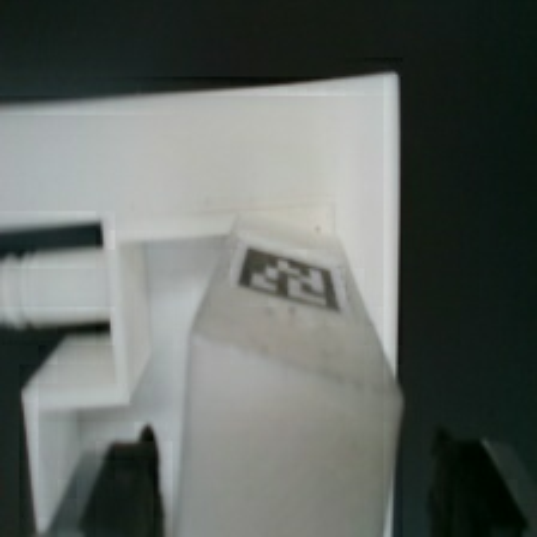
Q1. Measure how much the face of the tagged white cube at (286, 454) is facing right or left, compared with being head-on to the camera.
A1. Right by 4 deg.

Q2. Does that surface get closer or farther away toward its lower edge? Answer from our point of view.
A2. Farther away.

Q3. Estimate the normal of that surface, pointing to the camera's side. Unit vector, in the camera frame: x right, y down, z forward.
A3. [0.02, 0.21, -0.98]

